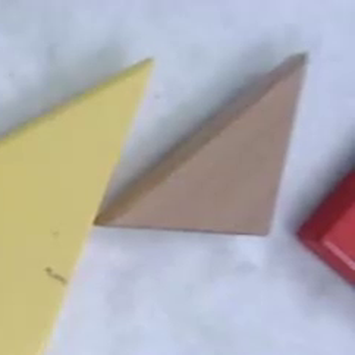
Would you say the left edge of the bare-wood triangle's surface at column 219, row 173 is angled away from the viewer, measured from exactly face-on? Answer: nope
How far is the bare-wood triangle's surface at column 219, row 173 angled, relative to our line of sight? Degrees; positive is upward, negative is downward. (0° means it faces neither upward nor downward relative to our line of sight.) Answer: -3
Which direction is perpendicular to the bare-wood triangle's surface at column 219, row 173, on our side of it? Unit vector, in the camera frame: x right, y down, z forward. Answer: (0.38, 0.05, -0.92)
